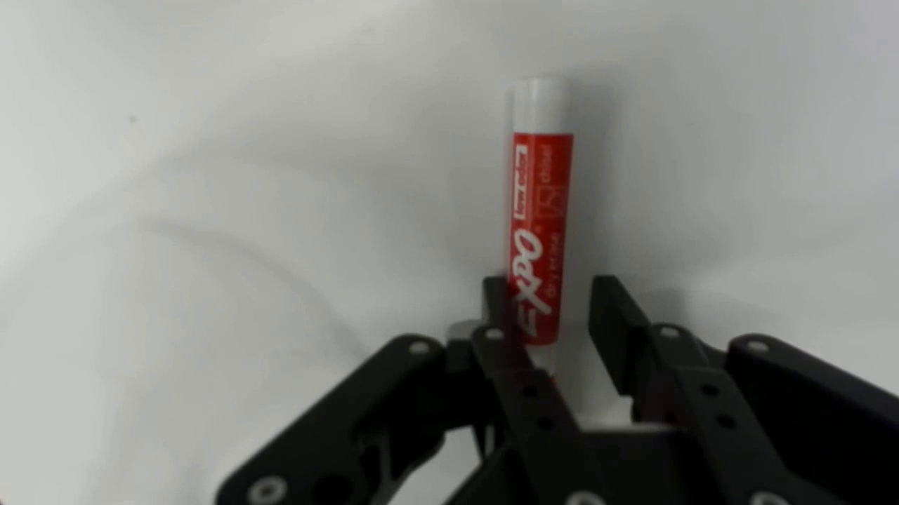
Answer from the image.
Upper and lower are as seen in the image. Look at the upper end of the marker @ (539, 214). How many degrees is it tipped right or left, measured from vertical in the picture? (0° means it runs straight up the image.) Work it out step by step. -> Ends: upper (542, 78); lower (537, 345)
Result: 1 degree right.
